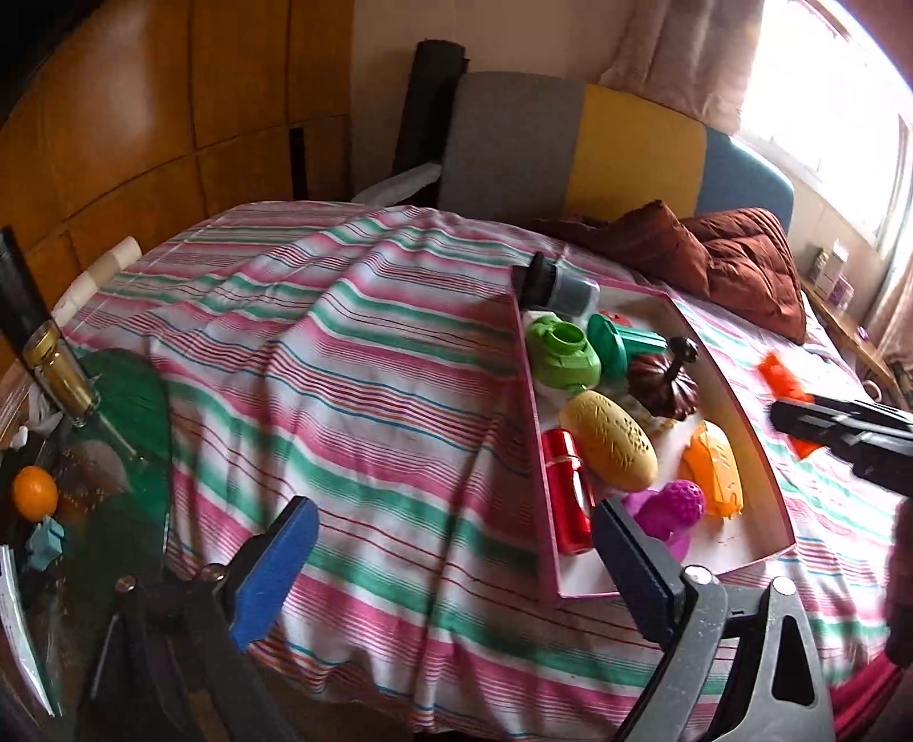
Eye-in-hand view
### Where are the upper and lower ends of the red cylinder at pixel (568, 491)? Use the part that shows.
(558, 427) and (576, 554)

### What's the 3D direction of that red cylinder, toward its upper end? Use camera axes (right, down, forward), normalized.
[0.02, -0.72, 0.70]

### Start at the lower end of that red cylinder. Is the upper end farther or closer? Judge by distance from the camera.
Farther

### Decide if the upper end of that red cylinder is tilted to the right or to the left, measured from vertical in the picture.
To the left

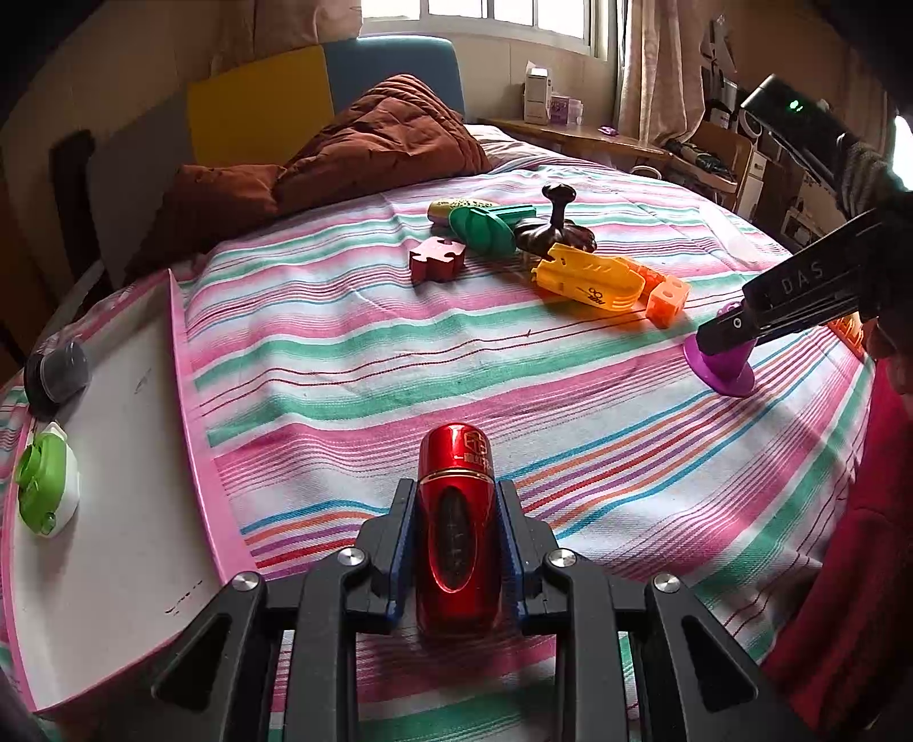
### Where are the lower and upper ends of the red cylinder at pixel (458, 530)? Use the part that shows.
(459, 635) and (456, 423)

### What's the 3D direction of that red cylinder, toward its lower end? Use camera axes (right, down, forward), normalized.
[0.01, 0.78, -0.62]

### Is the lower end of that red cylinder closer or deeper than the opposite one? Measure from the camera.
Closer

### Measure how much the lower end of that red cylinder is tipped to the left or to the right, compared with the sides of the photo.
To the right by 1 deg

